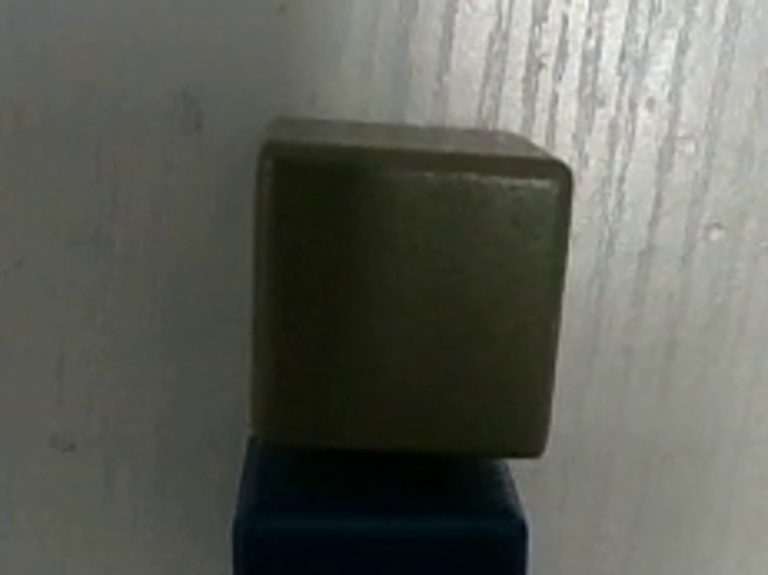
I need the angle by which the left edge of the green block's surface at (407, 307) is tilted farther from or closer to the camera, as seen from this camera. closer by 4°
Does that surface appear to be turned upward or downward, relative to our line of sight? down
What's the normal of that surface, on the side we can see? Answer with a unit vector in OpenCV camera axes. x=0.04, y=0.19, z=-0.98
